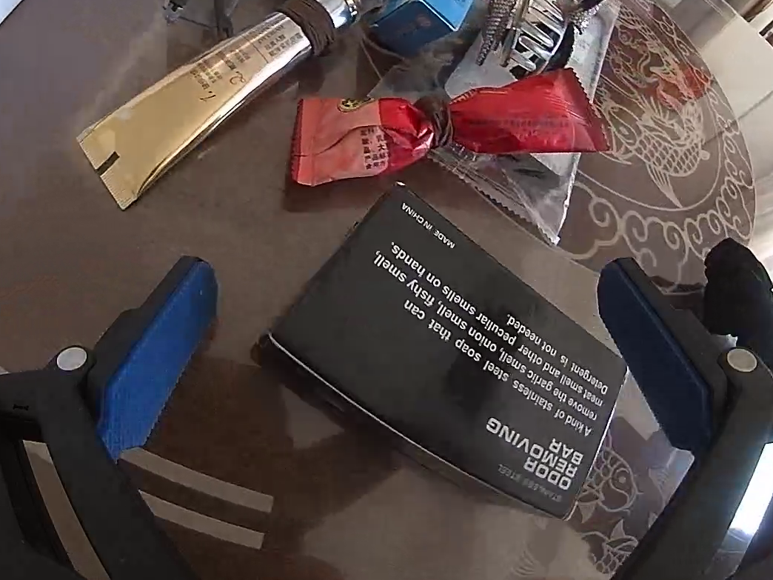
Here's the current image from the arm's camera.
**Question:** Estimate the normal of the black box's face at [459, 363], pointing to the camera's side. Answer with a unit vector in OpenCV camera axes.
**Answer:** [0.32, -0.27, -0.91]

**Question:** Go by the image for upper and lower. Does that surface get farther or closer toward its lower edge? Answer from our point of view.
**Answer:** Closer.

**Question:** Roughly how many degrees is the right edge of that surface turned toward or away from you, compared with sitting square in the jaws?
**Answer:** 20° away.

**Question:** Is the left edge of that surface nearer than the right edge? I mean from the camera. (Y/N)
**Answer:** Y

